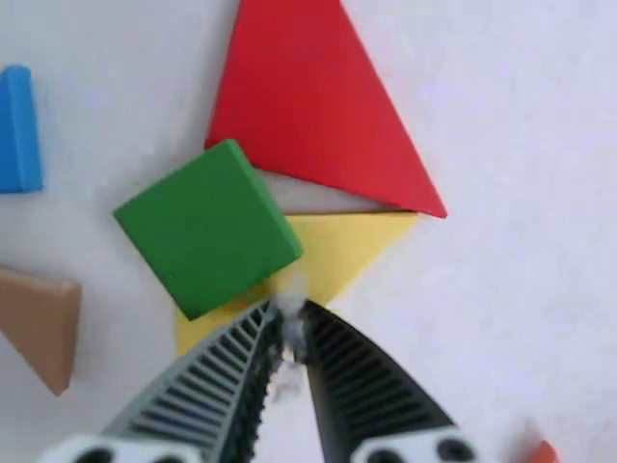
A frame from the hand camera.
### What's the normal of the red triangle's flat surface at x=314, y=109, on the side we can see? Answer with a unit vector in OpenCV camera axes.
[-0.01, 0.18, -0.98]

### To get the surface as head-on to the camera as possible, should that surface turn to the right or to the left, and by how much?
0°

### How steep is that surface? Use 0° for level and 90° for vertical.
2°

